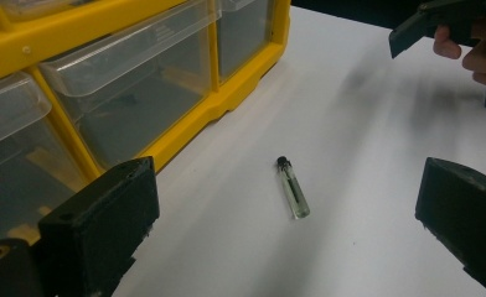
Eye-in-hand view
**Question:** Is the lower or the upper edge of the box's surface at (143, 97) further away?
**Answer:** the lower edge

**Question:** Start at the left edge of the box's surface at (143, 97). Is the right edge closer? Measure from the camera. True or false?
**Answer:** false

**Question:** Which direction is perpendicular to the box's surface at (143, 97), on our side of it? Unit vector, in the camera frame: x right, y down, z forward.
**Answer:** x=0.87, y=0.38, z=-0.31

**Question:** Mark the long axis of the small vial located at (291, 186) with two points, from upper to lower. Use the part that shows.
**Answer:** (280, 157) and (303, 217)

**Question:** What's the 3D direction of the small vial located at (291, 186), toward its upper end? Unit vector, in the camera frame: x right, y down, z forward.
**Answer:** x=-0.21, y=-0.75, z=0.63

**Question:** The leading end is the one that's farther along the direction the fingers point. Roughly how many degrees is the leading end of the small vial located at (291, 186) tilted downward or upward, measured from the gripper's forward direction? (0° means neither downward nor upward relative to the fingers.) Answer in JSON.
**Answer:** {"direction": "up", "degrees": 33}

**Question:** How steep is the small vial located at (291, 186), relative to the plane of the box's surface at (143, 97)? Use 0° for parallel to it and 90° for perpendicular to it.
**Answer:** 41°

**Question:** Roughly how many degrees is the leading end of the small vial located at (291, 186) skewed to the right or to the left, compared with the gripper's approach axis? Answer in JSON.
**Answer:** {"direction": "left", "degrees": 17}

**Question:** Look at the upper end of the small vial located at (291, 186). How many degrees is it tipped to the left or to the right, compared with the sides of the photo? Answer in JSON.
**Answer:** {"direction": "left", "degrees": 21}

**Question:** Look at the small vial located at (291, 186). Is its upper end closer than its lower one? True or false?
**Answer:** false

